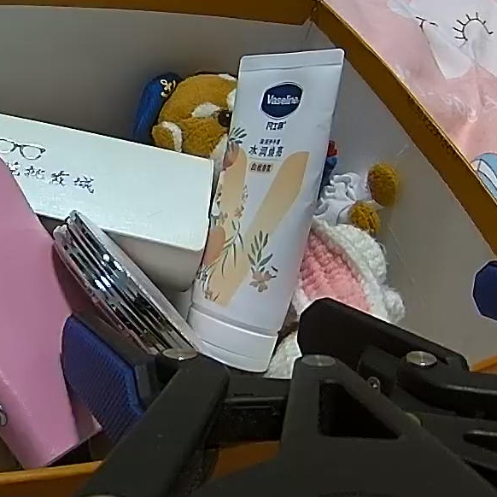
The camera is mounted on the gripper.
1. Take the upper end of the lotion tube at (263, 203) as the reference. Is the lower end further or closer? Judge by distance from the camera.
Closer.
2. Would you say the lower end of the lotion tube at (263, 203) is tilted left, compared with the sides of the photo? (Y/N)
Y
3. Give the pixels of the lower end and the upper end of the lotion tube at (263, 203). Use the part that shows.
(224, 364) and (288, 39)
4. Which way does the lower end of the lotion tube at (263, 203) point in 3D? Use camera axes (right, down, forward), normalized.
[-0.22, 0.97, -0.10]
